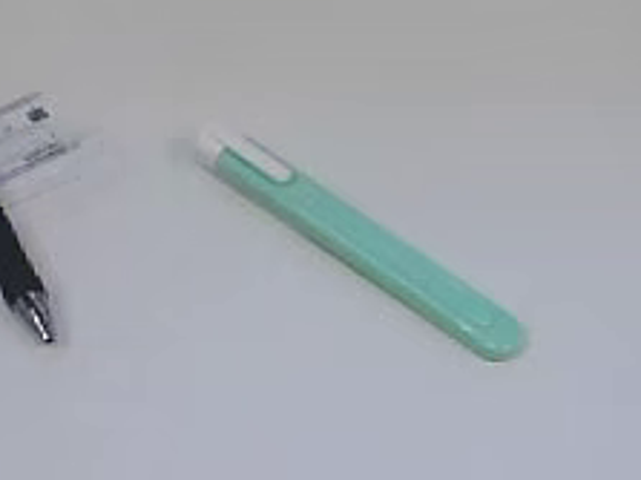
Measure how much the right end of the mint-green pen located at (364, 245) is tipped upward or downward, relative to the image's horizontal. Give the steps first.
Ends: right (520, 354); left (202, 133)
Result: Down by 35°

